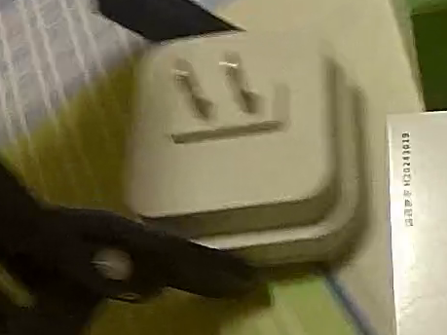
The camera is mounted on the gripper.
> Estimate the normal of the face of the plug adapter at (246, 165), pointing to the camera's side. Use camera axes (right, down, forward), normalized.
x=-0.32, y=-0.41, z=-0.85
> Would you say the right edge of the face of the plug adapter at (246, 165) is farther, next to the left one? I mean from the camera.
no
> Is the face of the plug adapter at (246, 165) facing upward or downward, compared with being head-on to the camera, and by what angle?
up by 26°
